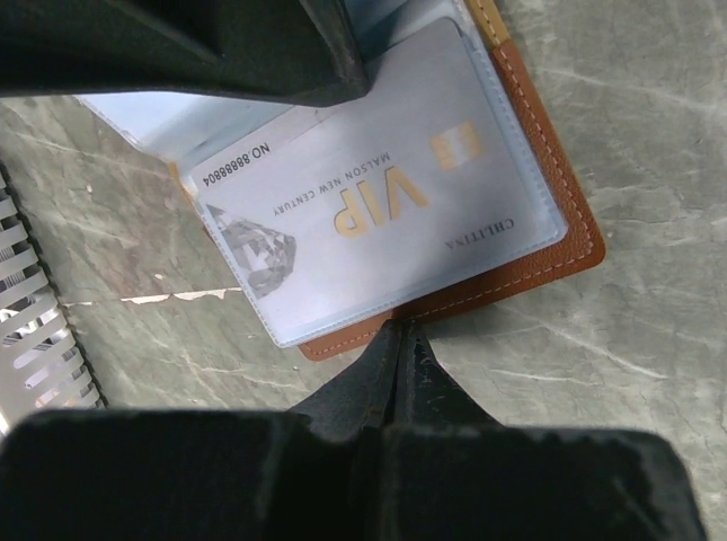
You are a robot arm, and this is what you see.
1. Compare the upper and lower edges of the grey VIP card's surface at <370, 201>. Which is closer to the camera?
The upper edge.
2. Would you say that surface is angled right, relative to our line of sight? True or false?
False.
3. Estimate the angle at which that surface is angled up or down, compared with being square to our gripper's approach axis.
25 degrees up.
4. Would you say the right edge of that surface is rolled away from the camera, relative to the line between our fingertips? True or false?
False.
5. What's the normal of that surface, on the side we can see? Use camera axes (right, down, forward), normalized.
[-0.32, 0.42, -0.85]
